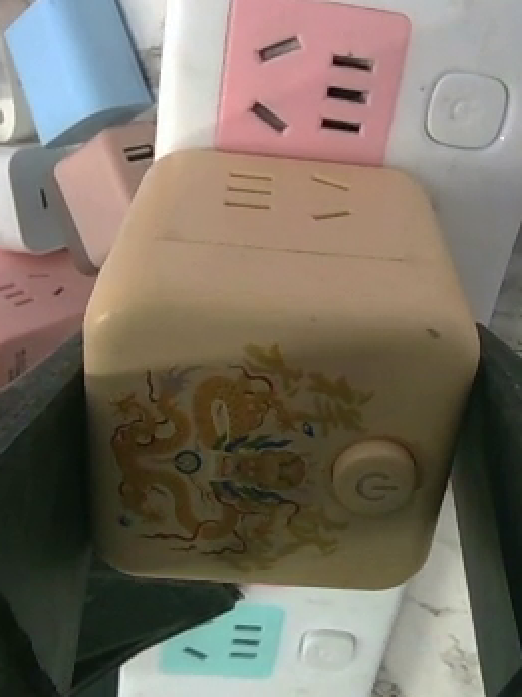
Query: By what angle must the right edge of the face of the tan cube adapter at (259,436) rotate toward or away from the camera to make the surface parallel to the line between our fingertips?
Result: Turn it 3° toward the camera
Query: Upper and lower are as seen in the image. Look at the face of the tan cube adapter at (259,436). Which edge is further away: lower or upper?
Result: Lower
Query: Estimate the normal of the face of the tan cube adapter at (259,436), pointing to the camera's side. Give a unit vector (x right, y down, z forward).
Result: [-0.02, 0.50, -0.87]
